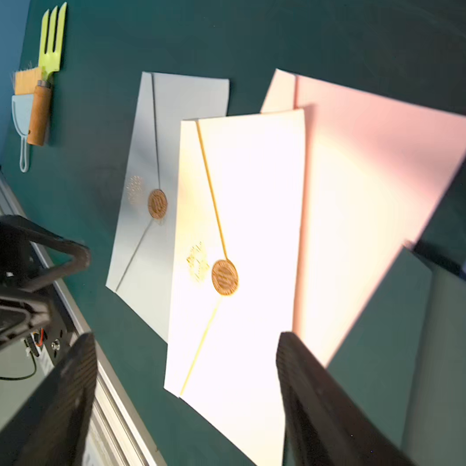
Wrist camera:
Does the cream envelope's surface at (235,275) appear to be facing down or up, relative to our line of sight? Down.
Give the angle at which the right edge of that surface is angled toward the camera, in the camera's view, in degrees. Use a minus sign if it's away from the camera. 33
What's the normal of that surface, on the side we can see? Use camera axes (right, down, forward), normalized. (-0.54, 0.10, -0.83)
